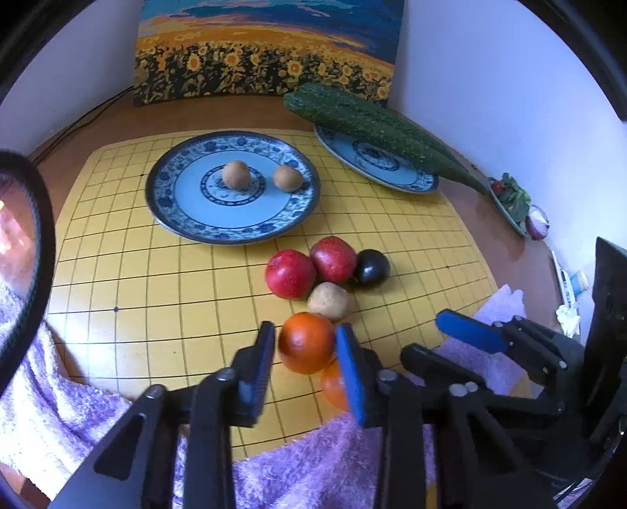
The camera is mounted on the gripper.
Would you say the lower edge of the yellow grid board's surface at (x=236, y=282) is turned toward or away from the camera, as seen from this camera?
Toward the camera
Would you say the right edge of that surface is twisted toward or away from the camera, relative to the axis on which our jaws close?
Away from the camera
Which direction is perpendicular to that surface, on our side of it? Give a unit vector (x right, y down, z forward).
(0.27, -0.54, -0.79)
